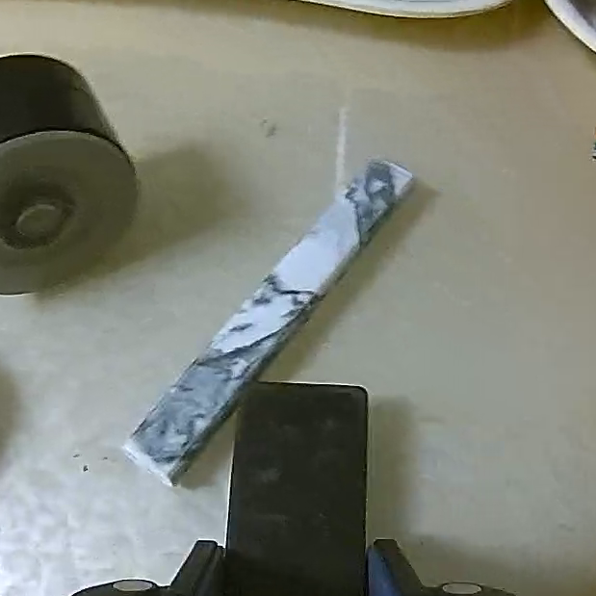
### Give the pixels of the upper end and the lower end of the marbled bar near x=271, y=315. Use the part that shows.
x=398, y=162 and x=145, y=470

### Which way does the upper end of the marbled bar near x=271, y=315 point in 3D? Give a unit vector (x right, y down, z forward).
[0.57, -0.70, 0.43]

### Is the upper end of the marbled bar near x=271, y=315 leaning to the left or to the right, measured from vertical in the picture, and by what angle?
to the right by 39°

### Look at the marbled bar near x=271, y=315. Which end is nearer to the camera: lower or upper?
the lower end

